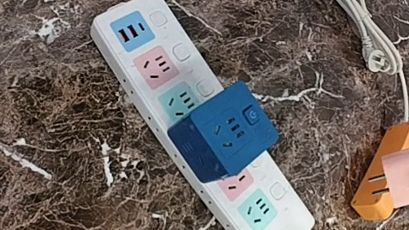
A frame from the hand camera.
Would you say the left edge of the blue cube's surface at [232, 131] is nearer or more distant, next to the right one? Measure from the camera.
nearer
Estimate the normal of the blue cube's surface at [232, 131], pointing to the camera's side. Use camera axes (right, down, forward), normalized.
[0.38, -0.27, -0.88]
